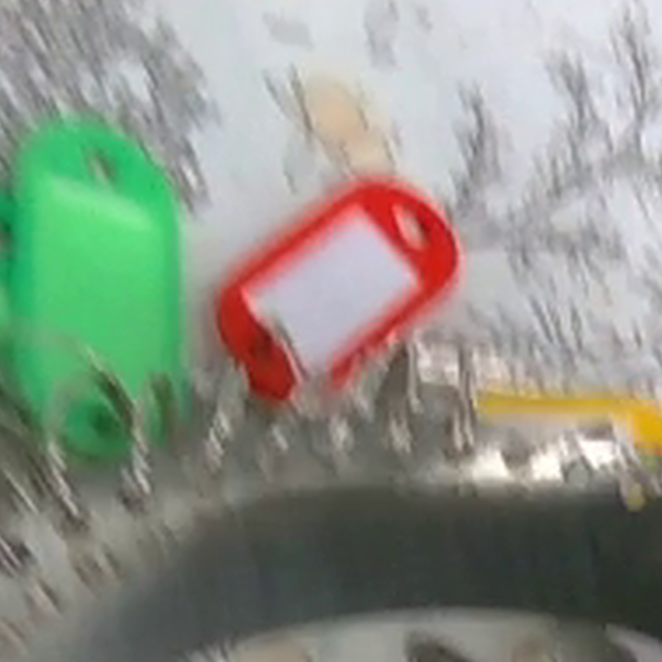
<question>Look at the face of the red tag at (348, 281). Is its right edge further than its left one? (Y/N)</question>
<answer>Y</answer>
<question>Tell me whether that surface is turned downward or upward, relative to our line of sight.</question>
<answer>up</answer>
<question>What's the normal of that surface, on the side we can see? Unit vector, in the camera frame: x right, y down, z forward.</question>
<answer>(0.42, -0.38, -0.82)</answer>
